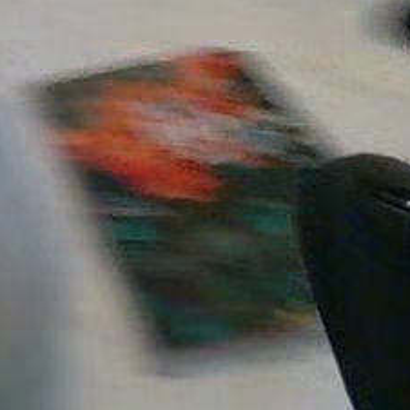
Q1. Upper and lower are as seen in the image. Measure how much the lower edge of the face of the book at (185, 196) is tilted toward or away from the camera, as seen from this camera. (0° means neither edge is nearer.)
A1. Toward the camera by 45°.

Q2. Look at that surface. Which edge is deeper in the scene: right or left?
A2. The right edge.

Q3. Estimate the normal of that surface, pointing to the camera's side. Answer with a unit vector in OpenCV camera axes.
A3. (0.16, -0.70, -0.70)

